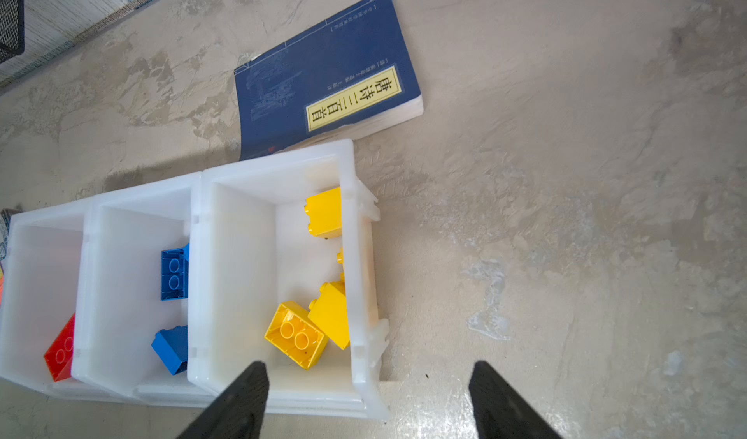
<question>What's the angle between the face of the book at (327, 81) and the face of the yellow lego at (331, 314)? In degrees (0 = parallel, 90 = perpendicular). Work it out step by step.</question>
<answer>Normal (right, down, forward): x=-0.29, y=-0.26, z=-0.92
Other normal: x=-0.21, y=-0.16, z=-0.96
Result: 8°</answer>
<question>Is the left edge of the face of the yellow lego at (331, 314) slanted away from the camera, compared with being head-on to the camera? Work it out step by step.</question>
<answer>Normal (right, down, forward): x=-0.21, y=-0.16, z=-0.96
Result: Yes</answer>
